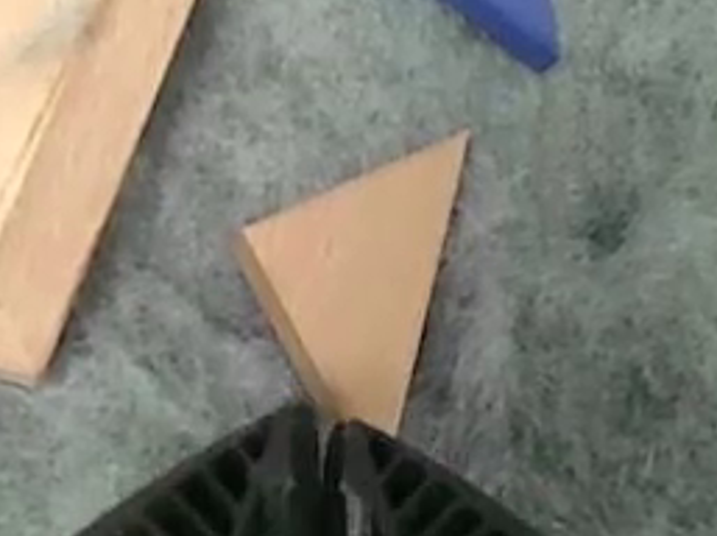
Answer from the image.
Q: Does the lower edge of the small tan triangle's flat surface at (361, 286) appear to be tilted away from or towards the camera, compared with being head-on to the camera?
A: towards
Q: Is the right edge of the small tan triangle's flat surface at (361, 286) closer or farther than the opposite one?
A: farther
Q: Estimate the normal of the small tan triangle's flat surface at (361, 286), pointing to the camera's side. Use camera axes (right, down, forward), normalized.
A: (0.31, -0.17, -0.93)
